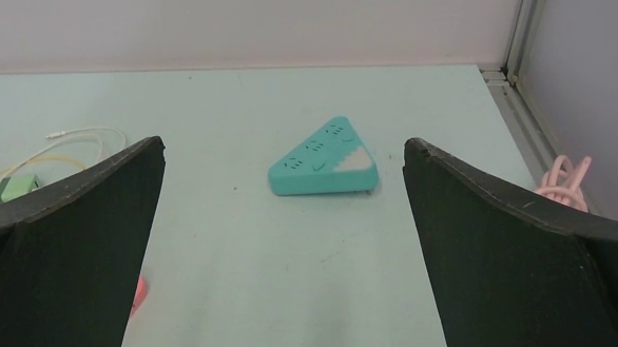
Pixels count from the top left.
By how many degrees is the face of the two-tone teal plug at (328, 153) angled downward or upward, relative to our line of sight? Up by 55 degrees
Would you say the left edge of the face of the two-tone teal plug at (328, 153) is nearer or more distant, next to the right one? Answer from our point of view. More distant
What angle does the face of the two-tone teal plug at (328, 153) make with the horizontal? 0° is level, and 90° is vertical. 11 degrees
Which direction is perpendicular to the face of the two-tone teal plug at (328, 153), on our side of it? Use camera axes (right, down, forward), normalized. (-0.18, -0.78, -0.60)
